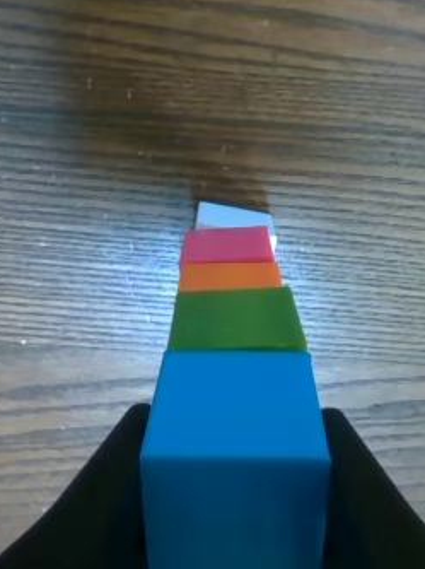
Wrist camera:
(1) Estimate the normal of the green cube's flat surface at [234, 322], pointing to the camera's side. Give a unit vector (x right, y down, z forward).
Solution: [-0.01, -0.90, -0.44]
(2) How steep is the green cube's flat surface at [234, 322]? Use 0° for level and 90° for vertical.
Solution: 85 degrees
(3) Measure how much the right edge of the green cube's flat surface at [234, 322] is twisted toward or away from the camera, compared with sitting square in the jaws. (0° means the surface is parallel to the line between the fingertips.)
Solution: toward by 1 degree
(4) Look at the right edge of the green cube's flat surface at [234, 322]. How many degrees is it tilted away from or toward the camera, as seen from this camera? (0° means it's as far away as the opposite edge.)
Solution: away by 1 degree
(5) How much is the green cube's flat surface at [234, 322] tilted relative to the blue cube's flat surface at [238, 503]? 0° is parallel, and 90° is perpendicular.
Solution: 79 degrees
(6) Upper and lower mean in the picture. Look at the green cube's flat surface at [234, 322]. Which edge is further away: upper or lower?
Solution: upper
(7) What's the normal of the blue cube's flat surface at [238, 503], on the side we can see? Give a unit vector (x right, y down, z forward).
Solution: [-0.04, 0.26, -0.96]
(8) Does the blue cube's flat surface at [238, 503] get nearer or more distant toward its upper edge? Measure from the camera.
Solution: nearer
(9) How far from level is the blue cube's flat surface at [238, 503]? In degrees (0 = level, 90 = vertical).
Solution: 7 degrees
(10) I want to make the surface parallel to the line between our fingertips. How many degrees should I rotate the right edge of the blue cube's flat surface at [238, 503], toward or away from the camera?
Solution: 0 degrees
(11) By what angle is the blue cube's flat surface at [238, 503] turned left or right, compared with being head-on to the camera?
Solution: 0 degrees
